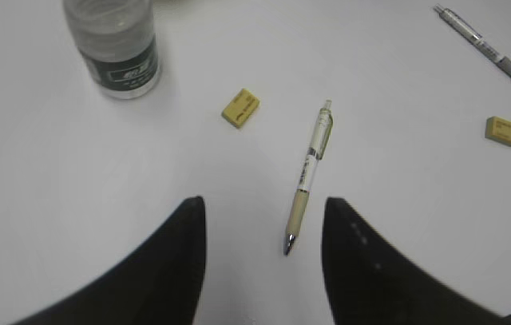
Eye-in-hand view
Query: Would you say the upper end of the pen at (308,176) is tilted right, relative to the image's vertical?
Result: yes
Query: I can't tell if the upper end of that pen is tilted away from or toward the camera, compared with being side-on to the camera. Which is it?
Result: away
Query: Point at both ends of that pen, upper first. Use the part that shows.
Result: (331,101) and (284,254)
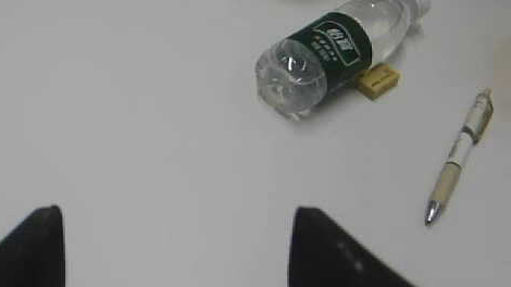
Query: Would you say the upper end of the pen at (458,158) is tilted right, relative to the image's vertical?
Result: yes
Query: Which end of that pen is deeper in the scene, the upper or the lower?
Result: upper
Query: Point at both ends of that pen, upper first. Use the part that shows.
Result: (492,89) and (425,224)
